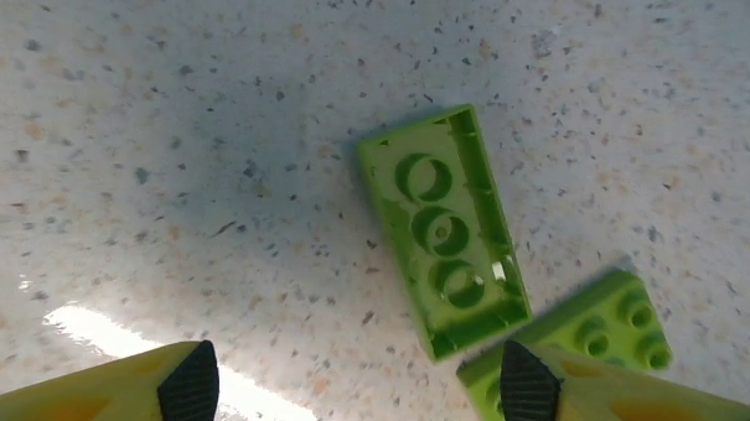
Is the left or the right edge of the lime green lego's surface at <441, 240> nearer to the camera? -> the left edge
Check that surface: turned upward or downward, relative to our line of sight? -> down
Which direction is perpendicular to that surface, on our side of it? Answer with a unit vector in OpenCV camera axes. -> x=0.25, y=0.19, z=-0.95
